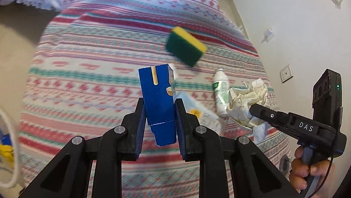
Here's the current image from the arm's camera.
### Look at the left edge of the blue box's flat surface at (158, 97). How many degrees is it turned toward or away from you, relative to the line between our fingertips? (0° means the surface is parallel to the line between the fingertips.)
0°.

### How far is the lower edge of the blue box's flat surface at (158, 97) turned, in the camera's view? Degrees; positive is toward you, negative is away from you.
-9

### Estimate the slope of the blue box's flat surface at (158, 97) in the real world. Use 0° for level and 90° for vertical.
36°.

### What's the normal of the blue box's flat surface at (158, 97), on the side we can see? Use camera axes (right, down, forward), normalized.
[0.11, 0.18, -0.98]

